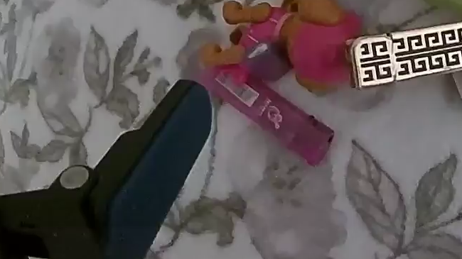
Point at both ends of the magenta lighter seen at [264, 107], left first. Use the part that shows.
[201, 60] and [329, 151]
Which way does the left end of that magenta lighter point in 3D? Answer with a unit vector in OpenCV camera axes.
x=-0.71, y=-0.55, z=0.44
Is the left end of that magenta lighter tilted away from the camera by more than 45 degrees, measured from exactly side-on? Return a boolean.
False
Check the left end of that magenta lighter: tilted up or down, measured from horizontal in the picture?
Up
